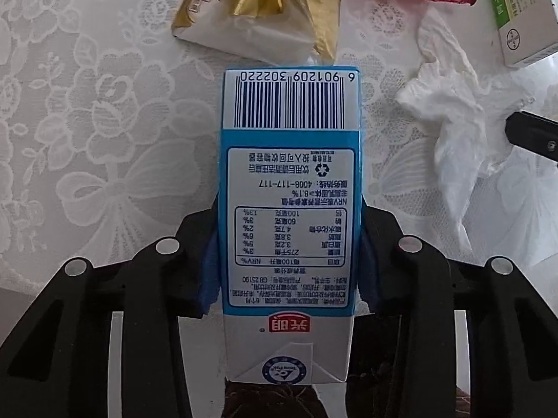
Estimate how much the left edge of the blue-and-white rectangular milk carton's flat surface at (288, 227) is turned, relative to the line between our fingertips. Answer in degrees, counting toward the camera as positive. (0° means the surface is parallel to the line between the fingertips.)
-2

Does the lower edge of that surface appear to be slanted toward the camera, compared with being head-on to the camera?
no

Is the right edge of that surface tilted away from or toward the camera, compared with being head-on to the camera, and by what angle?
toward the camera by 1°

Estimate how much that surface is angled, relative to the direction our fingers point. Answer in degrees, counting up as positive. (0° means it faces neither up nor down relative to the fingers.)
23

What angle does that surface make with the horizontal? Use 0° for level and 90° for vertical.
8°

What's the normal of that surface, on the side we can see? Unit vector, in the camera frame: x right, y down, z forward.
[-0.04, 0.16, -0.99]

